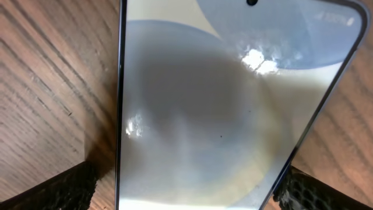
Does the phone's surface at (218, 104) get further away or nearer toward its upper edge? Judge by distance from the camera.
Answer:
Nearer
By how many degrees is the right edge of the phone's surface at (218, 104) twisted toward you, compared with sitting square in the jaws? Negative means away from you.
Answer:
-1
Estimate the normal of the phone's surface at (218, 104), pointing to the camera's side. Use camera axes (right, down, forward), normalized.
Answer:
[0.01, 0.44, -0.90]
